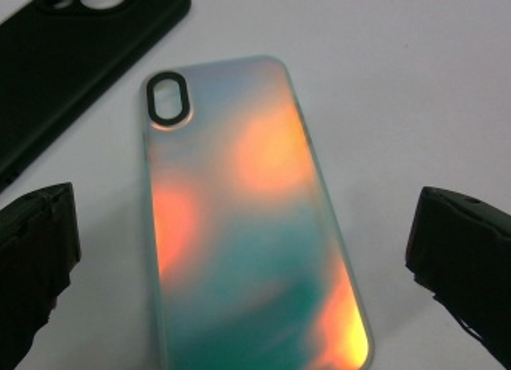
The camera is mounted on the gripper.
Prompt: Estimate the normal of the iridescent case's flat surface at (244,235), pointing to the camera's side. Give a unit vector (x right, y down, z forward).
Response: (0.12, -0.38, -0.92)

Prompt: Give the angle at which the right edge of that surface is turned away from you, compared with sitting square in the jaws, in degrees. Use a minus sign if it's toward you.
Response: 0

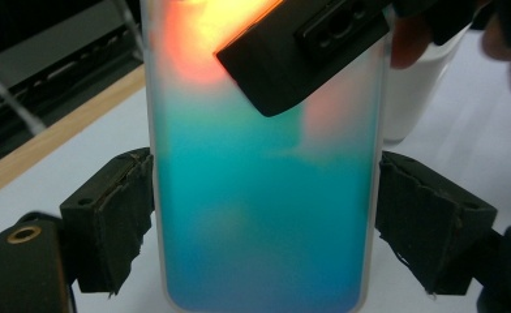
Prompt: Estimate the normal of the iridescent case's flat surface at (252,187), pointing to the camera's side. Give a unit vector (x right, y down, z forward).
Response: (0.03, 0.19, -0.98)

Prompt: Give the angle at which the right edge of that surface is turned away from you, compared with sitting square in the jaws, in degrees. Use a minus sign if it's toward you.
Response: -2

